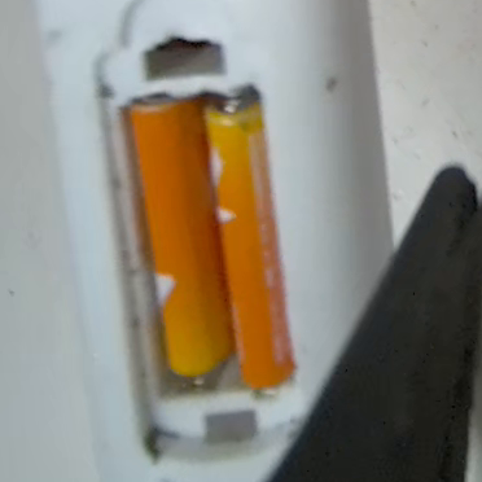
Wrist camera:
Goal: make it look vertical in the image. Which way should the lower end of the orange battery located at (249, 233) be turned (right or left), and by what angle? Turn it left by 8°.
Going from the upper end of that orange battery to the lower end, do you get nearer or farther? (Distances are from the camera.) Farther.
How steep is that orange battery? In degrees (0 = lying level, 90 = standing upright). 35°.
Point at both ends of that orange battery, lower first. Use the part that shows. (271, 389) and (229, 93)
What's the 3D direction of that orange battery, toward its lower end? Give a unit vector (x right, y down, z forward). (0.21, 0.83, 0.52)
